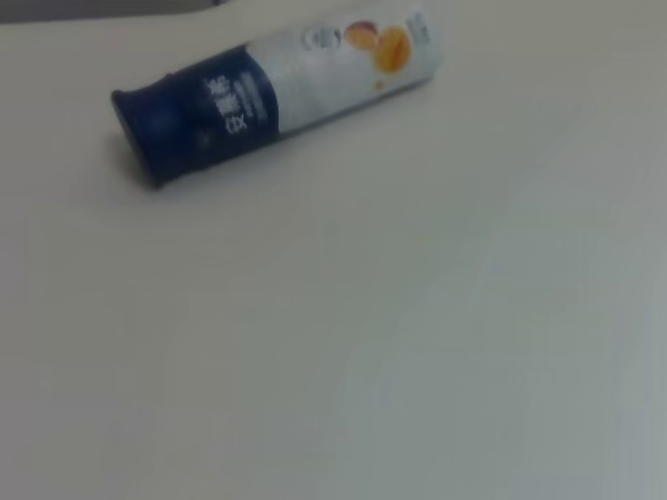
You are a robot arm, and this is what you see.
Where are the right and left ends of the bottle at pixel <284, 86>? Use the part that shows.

<433, 31> and <130, 142>

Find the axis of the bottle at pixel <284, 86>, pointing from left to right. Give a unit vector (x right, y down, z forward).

(0.90, -0.40, 0.20)

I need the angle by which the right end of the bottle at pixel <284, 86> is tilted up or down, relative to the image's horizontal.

20 degrees up.

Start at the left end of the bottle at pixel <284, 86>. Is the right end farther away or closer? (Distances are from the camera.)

Farther away.

